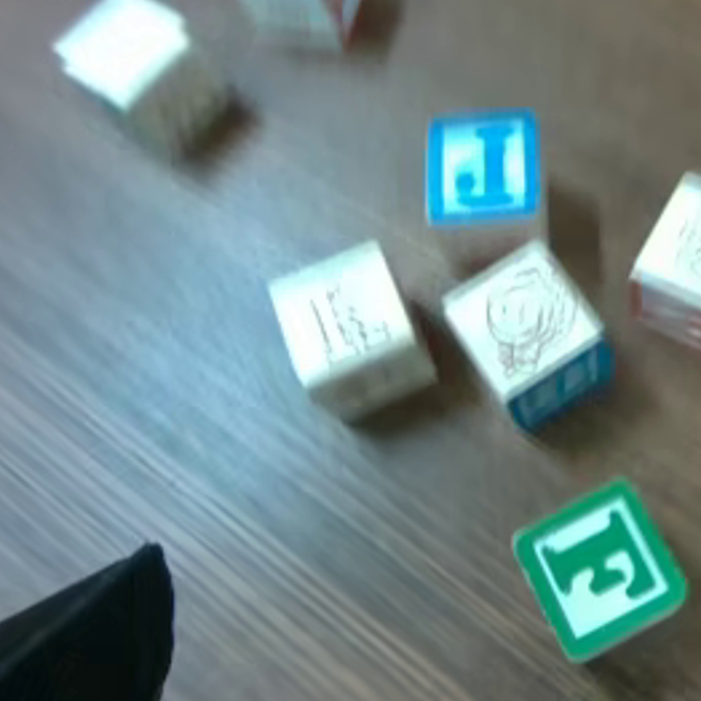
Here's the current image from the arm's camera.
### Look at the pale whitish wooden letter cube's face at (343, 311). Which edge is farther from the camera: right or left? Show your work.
Normal (right, down, forward): [-0.28, -0.30, -0.91]
Result: the left edge

